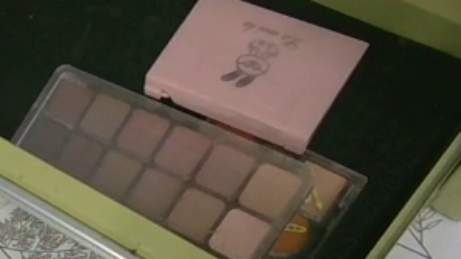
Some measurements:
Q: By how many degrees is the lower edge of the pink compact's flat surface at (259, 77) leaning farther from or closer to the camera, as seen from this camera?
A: 39 degrees closer.
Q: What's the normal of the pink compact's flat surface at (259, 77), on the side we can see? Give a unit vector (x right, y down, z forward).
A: (0.11, -0.58, -0.81)
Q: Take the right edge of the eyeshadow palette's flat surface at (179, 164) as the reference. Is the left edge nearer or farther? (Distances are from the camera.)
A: Farther.
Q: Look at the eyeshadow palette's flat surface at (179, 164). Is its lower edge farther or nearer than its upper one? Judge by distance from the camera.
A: Nearer.
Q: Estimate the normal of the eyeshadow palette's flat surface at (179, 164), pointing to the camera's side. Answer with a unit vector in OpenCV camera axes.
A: (-0.14, -0.46, -0.88)
